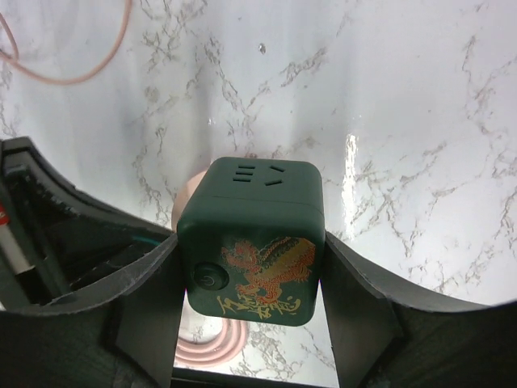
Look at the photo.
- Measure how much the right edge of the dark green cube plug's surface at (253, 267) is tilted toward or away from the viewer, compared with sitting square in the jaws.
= 9° toward
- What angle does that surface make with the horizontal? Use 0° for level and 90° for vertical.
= 10°
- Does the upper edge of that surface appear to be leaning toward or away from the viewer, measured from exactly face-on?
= toward
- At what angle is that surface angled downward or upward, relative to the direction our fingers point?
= 23° up
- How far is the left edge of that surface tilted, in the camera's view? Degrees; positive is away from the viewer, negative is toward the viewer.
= 11
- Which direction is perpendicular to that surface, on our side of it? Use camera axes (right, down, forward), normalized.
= x=-0.14, y=0.43, z=-0.89
